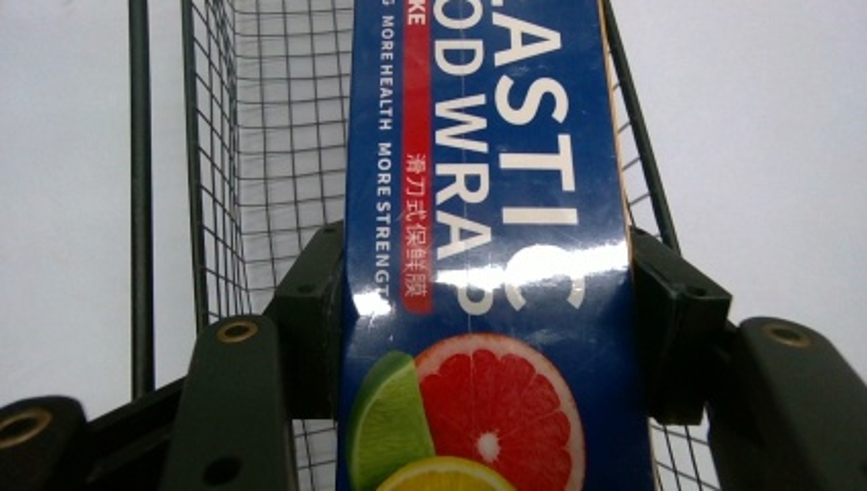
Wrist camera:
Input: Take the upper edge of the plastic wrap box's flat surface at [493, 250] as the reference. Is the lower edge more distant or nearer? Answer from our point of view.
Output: Nearer.
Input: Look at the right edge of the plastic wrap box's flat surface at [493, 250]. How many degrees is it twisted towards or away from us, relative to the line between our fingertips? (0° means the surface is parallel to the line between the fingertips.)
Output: 2° away from us.
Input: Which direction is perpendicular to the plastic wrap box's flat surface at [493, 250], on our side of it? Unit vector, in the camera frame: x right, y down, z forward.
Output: x=0.03, y=-0.24, z=-0.97
